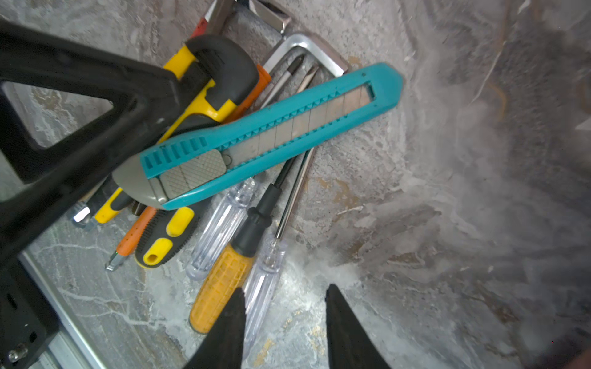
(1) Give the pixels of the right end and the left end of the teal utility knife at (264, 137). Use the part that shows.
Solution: (402, 76) and (124, 198)
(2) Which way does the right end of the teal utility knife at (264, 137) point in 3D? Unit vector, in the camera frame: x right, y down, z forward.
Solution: x=0.92, y=-0.38, z=0.06
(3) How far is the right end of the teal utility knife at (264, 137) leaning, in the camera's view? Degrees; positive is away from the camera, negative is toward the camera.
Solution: 0
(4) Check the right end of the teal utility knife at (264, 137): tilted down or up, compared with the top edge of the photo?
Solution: up
